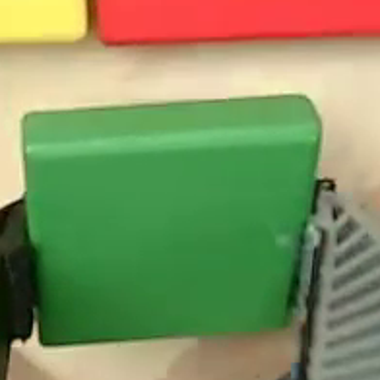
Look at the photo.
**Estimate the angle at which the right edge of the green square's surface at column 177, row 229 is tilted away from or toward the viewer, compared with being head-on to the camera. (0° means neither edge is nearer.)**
5 degrees away

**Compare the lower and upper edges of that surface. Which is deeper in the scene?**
Lower

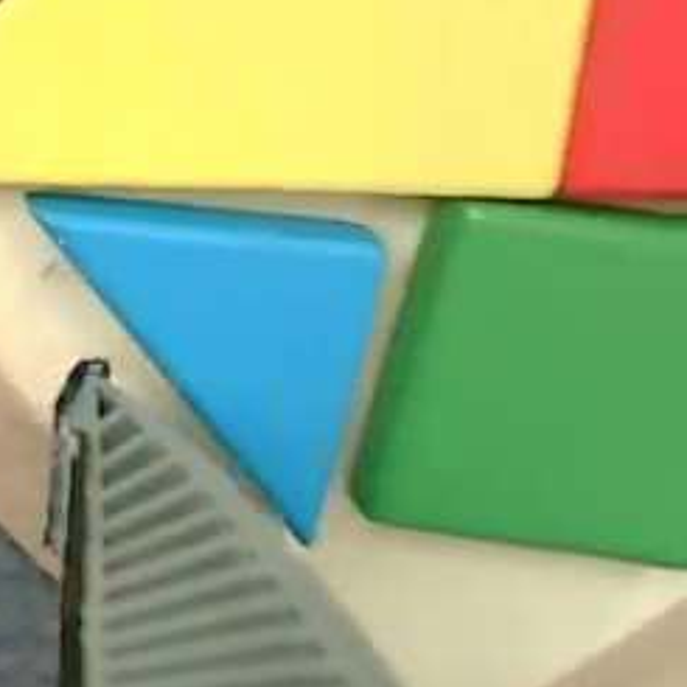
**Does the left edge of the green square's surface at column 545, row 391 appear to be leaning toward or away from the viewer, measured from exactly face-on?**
Toward

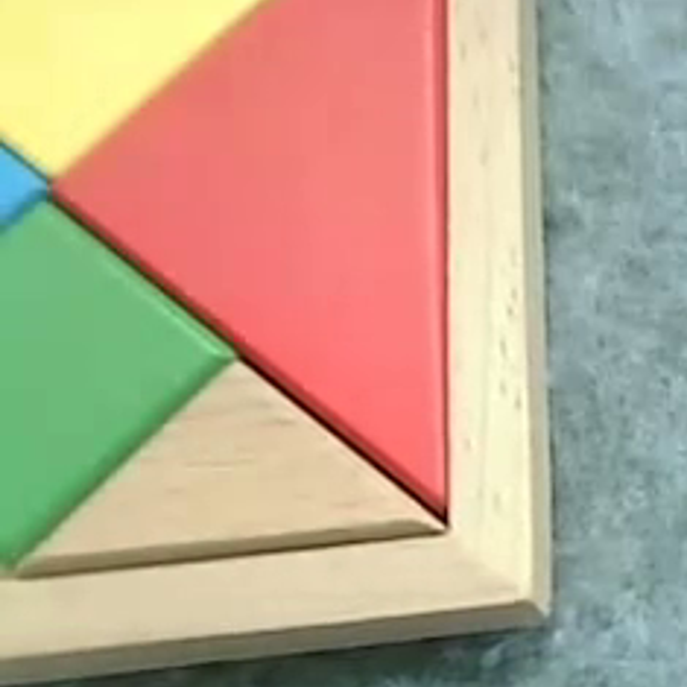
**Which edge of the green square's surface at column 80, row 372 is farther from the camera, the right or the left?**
Left

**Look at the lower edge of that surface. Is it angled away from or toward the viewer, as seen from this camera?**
Toward

